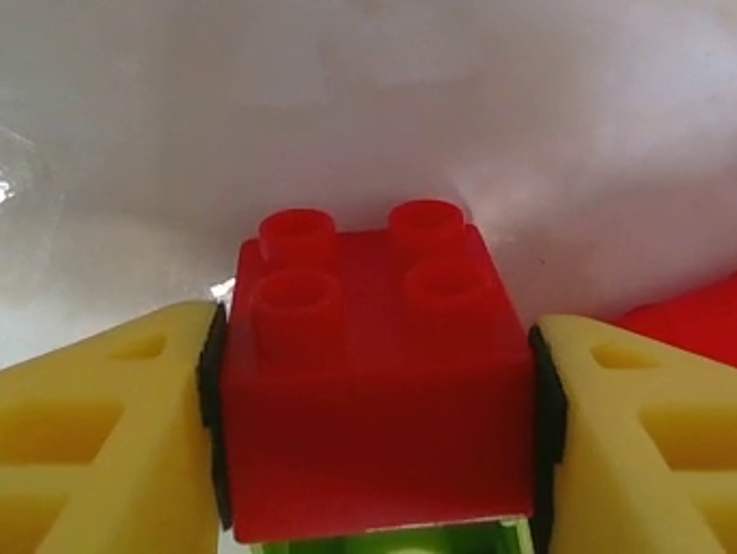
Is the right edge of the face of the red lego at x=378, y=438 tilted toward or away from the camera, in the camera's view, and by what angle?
5 degrees away.
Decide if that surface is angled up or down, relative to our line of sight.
Down.
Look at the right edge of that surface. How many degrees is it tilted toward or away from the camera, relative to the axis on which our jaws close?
4 degrees away.
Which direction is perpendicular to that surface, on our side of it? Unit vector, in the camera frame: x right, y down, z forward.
x=0.05, y=0.44, z=-0.90
